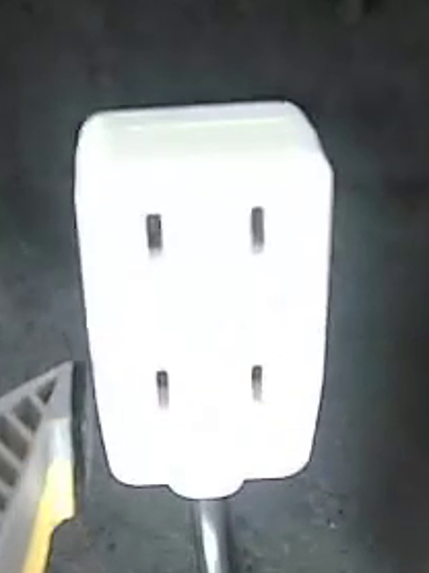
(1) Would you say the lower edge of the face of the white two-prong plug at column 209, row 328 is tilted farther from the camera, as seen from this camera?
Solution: Yes
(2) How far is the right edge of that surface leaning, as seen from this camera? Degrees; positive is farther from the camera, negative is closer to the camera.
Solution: 6
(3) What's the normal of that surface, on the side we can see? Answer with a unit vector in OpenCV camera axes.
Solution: (0.10, 0.48, -0.87)
